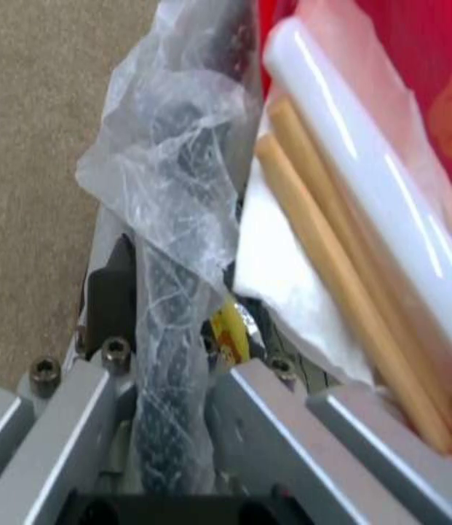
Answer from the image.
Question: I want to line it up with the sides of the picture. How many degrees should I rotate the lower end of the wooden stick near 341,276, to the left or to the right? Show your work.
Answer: Ends: lower 445,453; upper 260,138
Result: turn it left by 30°

